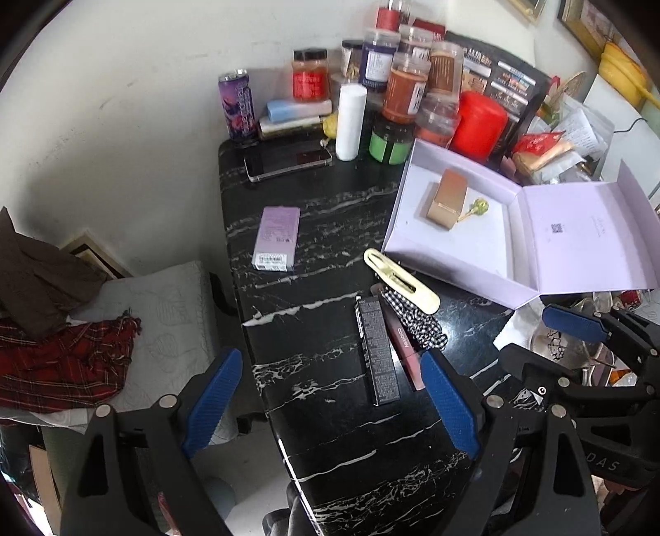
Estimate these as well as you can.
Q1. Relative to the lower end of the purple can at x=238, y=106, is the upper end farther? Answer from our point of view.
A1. No.

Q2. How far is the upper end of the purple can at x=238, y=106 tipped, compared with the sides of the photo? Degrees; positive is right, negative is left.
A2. -10

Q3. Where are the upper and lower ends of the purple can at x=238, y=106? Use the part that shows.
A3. x=232, y=71 and x=244, y=141

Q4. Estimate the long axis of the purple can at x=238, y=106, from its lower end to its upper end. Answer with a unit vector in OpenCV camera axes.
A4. [0.05, -0.49, -0.87]

